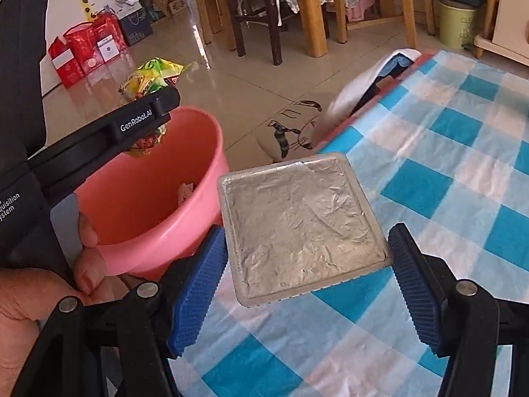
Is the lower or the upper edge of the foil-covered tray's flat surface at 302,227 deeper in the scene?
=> the upper edge
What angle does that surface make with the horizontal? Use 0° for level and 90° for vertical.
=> 12°
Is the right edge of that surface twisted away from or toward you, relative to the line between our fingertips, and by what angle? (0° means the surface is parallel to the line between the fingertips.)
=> away from me by 3°
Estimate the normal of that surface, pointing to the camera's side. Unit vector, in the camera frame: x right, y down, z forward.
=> (-0.08, -0.52, -0.85)
